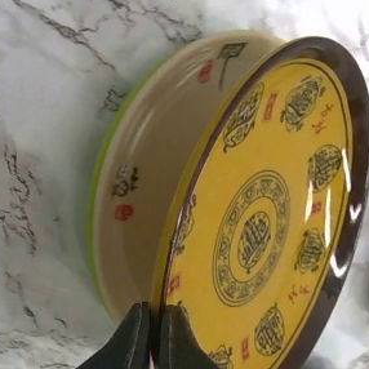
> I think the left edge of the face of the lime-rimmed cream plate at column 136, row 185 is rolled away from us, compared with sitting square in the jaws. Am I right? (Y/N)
N
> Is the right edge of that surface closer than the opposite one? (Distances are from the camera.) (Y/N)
N
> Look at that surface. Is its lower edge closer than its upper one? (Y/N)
N
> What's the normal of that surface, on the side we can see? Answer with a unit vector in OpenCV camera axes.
(0.53, 0.18, -0.83)
